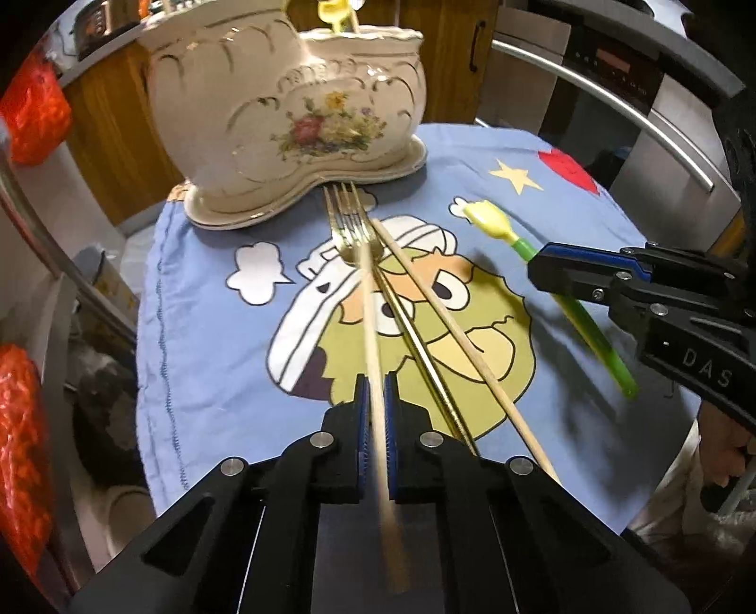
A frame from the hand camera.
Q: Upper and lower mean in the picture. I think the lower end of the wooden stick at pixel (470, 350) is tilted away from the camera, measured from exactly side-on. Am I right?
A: No
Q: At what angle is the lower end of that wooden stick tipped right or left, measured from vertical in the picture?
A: 35° right
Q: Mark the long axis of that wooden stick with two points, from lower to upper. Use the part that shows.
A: (557, 485) and (370, 219)
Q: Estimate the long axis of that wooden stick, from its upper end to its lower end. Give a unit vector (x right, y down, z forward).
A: x=0.48, y=0.76, z=-0.44
